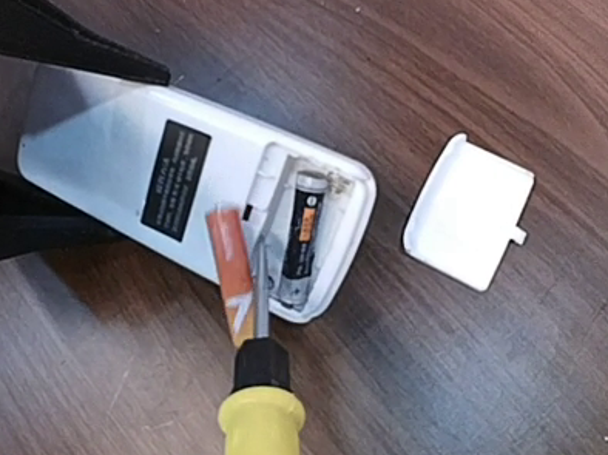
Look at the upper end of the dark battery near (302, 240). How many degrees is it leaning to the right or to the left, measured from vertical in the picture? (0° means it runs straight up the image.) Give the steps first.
Ends: upper (313, 172); lower (290, 308)
Result: To the right by 10 degrees
